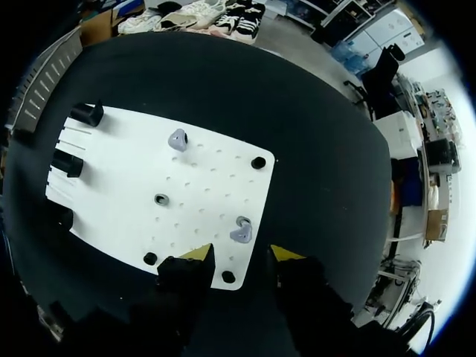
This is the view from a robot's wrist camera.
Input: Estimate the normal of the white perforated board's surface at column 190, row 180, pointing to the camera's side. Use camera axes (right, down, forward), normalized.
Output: [0.24, -0.12, -0.96]
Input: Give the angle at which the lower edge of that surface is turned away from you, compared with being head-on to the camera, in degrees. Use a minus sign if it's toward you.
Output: -6
